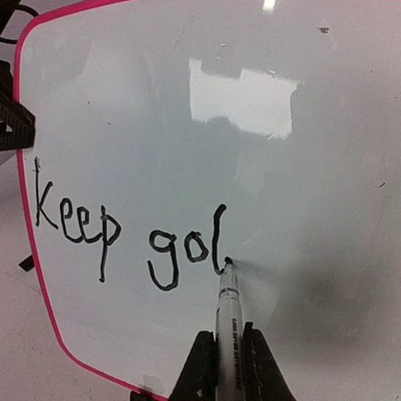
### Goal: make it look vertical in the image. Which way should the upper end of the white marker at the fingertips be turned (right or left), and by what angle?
turn it right by 1°

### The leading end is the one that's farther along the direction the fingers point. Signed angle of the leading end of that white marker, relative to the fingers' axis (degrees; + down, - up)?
14

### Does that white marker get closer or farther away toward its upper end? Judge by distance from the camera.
farther away

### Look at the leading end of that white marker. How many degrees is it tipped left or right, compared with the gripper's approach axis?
0°

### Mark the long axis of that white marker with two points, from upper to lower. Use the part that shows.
(227, 257) and (231, 400)

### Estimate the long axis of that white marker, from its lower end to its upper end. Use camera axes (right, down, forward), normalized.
x=0.08, y=-0.24, z=0.97

